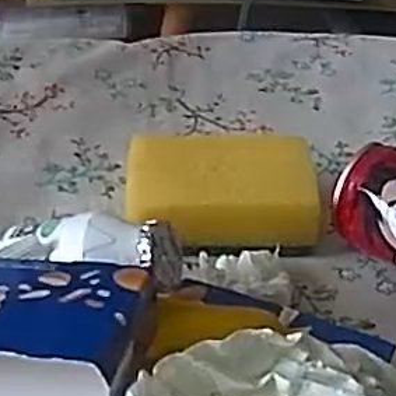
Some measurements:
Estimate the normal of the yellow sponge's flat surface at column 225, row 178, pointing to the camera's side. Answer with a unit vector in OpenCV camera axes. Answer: (0.02, -0.79, -0.61)
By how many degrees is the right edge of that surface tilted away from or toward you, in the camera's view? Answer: Away by 4 degrees.
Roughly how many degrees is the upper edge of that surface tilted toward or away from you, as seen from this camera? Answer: Away by 54 degrees.
